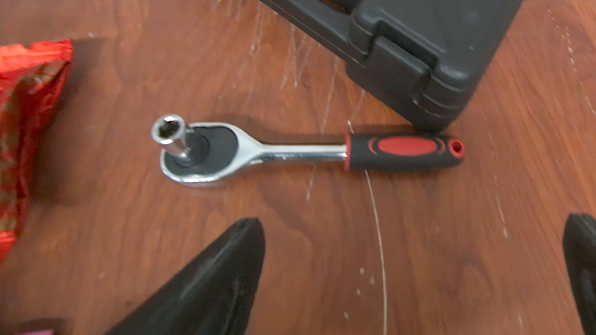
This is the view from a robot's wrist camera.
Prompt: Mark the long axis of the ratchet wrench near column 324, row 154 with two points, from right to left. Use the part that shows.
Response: column 465, row 154 and column 146, row 153

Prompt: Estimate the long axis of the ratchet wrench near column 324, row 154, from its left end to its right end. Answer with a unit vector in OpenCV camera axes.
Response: x=0.99, y=0.05, z=-0.16

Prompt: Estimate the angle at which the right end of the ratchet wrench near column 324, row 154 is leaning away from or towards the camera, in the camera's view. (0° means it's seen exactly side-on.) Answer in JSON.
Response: {"direction": "towards", "degrees": 7}

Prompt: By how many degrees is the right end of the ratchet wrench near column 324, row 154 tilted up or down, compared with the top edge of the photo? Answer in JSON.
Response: {"direction": "none", "degrees": 0}

